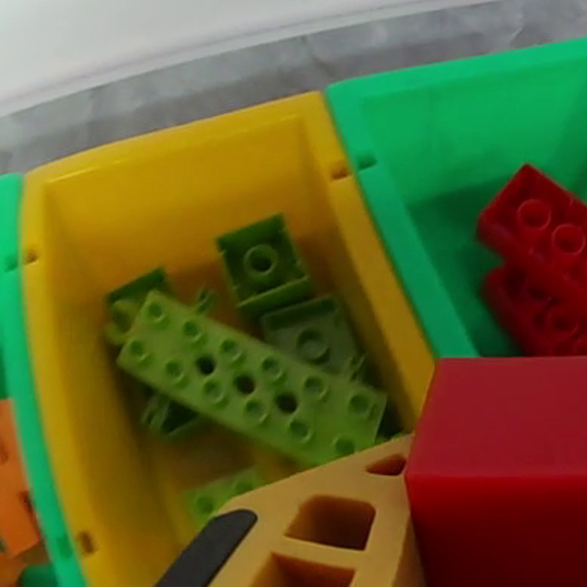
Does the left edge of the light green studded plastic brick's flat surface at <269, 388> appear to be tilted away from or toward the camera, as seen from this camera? away
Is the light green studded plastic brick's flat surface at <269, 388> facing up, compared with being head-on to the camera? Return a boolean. true
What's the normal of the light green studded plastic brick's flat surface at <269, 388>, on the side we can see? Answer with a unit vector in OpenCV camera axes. [-0.12, -0.37, -0.92]
